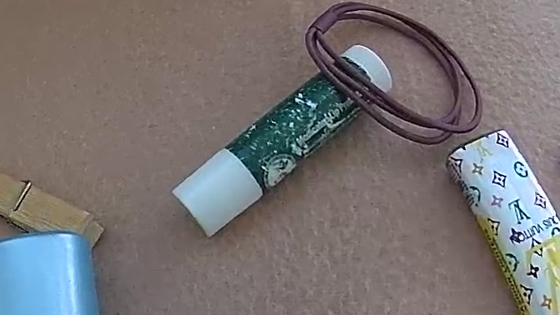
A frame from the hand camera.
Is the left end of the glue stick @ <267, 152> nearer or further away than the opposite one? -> nearer
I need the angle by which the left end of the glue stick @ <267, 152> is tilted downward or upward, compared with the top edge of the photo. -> 40° downward
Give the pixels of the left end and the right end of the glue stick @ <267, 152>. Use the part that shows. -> <190, 217> and <343, 88>
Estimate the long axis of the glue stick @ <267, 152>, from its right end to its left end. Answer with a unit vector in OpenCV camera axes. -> (-0.74, 0.62, -0.26)
